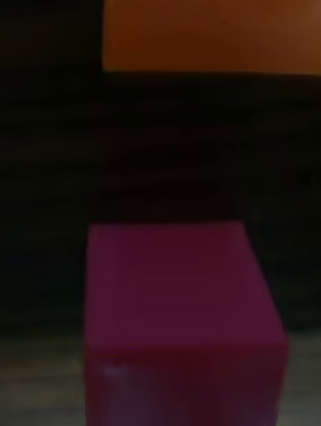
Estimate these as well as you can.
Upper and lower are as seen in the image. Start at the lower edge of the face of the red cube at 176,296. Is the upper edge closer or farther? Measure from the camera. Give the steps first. Normal (right, down, forward): (0.01, -0.86, -0.51)
Result: Farther.
